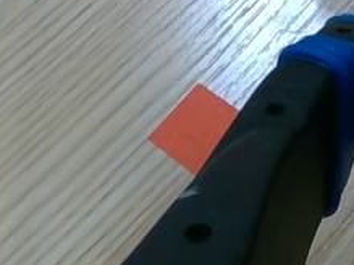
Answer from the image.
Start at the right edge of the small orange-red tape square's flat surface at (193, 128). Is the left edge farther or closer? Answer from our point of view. Farther.
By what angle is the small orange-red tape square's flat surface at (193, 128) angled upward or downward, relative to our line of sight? 19 deg up.
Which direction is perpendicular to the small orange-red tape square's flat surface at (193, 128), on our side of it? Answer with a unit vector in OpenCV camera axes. x=-0.28, y=-0.31, z=-0.91
